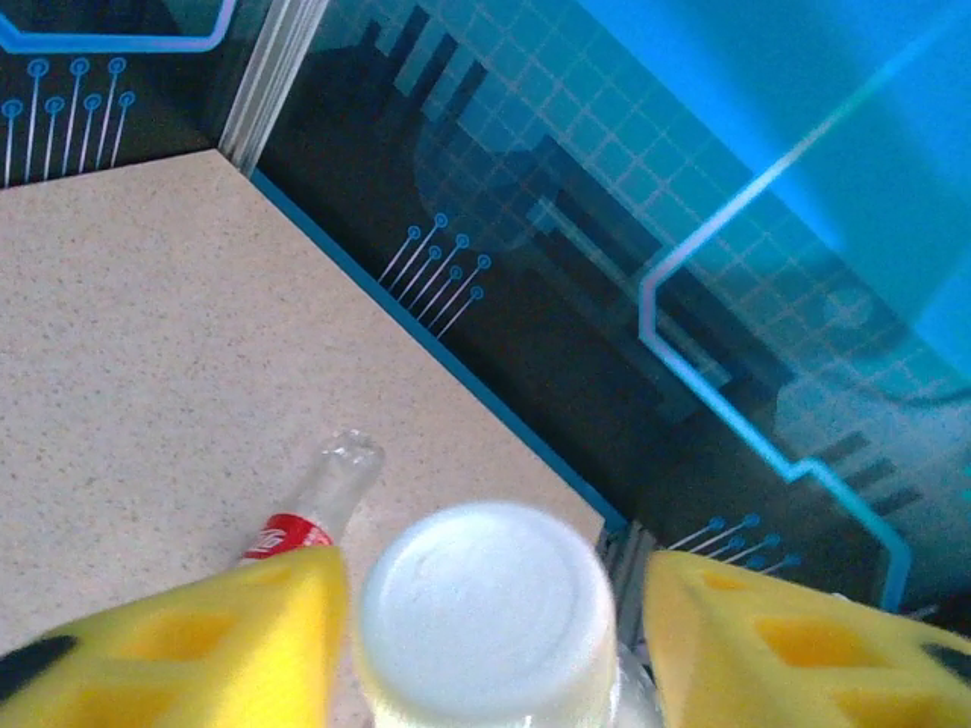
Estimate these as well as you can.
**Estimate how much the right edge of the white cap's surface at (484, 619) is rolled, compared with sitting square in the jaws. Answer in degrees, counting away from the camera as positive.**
-3

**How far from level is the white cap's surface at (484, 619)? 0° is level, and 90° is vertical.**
38 degrees

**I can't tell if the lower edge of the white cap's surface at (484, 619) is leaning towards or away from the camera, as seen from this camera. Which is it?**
towards the camera

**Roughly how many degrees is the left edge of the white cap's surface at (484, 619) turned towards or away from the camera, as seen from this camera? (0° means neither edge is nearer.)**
away from the camera by 4 degrees

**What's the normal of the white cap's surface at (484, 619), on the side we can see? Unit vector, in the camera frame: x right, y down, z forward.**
x=-0.06, y=-0.68, z=-0.73

